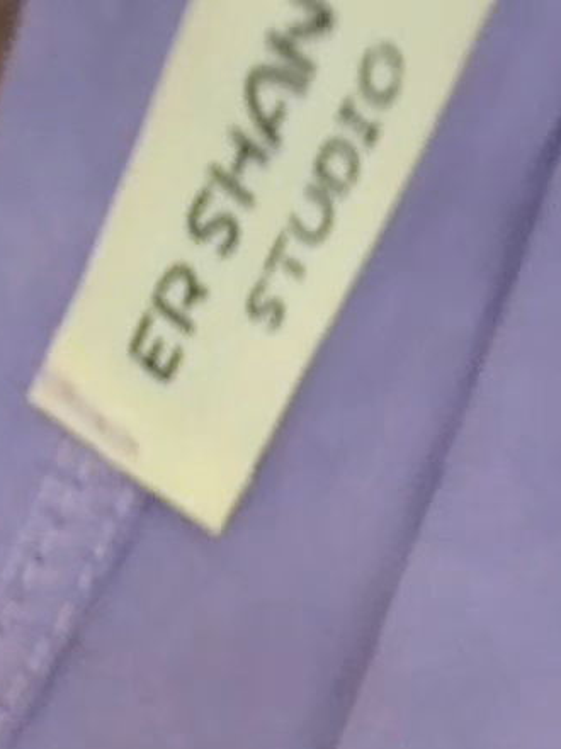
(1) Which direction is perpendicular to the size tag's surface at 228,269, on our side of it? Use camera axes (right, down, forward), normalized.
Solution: [0.02, -0.18, -0.98]
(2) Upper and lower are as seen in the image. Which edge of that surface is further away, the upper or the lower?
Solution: the upper edge
